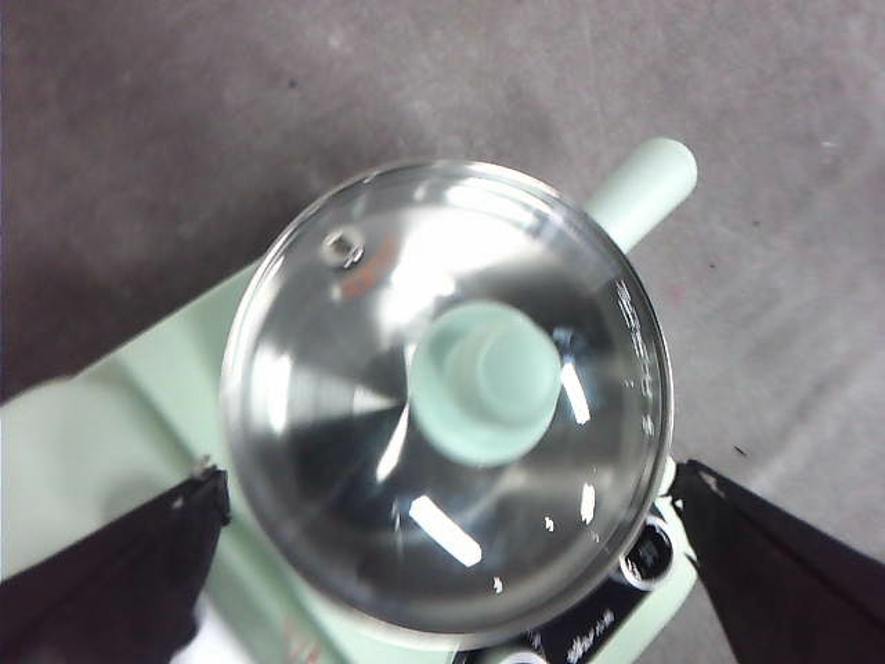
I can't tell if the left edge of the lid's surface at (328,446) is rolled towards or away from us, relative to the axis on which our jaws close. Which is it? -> Towards.
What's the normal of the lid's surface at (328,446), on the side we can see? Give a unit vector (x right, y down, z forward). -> x=0.28, y=-0.08, z=-0.96
